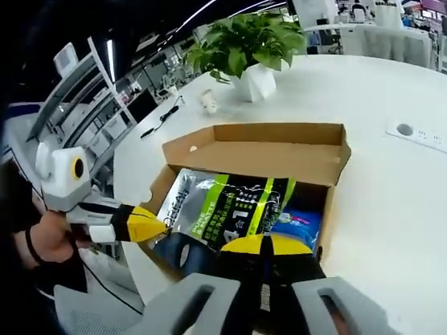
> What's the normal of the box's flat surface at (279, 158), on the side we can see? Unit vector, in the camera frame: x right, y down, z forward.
[-0.18, -0.92, -0.34]
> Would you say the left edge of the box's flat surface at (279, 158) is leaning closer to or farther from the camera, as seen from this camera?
Farther
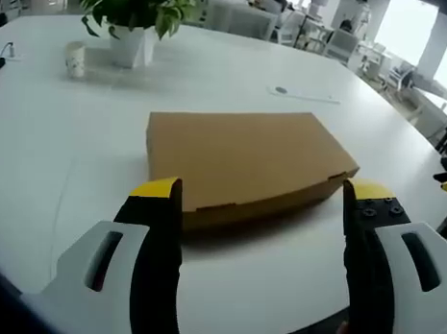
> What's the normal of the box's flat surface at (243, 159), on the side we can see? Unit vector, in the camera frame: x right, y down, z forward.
[0.18, -0.61, -0.77]
